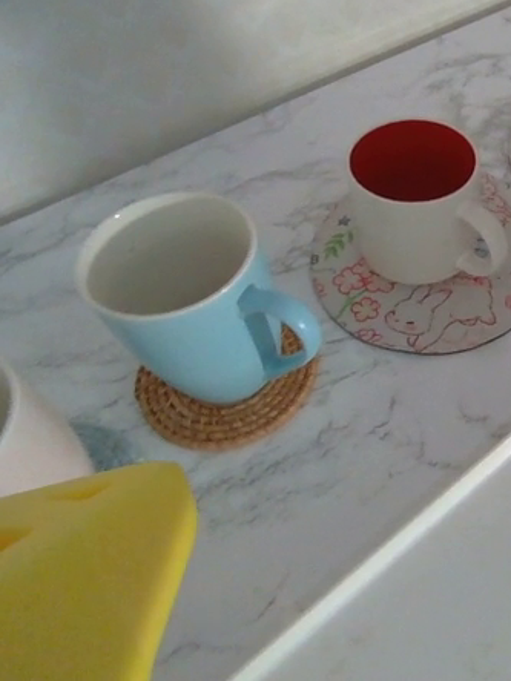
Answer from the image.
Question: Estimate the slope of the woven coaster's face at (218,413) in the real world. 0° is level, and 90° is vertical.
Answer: 1 deg

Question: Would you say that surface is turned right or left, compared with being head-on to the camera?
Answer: left

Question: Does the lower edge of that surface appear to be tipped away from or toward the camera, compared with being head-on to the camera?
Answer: toward

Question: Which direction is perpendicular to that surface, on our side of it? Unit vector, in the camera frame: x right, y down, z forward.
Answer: x=-0.27, y=-0.55, z=-0.79

